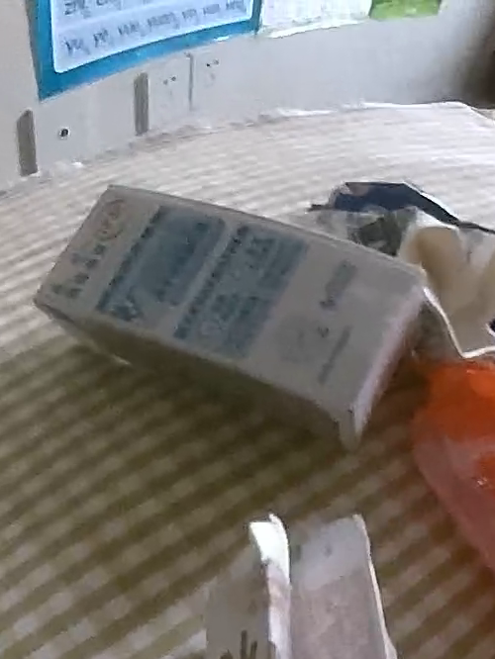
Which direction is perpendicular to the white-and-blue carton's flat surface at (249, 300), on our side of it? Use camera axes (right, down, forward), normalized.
[-0.19, -0.41, -0.89]

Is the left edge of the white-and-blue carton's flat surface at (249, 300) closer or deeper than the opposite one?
Deeper

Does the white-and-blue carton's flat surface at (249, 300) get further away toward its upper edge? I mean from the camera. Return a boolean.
True

